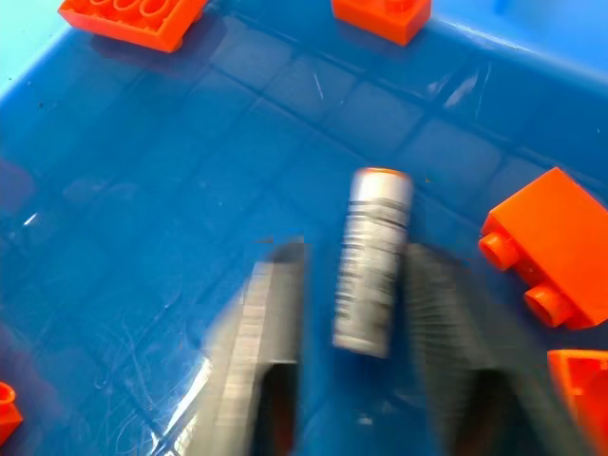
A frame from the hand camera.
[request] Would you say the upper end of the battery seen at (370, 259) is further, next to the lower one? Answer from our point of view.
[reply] yep
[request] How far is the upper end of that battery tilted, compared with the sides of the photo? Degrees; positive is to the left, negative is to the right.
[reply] -7
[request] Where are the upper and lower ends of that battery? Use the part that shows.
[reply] (382, 168) and (358, 353)
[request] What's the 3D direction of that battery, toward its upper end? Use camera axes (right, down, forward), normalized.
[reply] (0.17, -0.95, 0.27)
